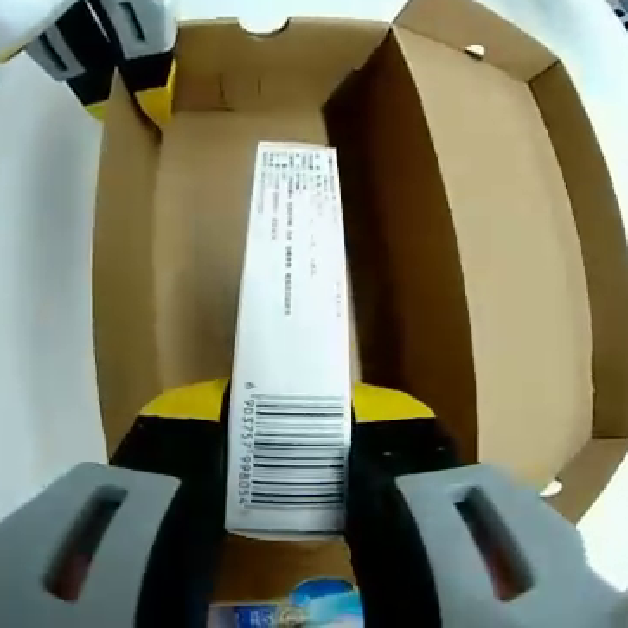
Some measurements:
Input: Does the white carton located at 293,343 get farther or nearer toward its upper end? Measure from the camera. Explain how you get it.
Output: Ends: upper 293,142; lower 288,538
Axis, lower to upper (right, down, forward): x=-0.02, y=-0.96, z=0.27
Result: farther
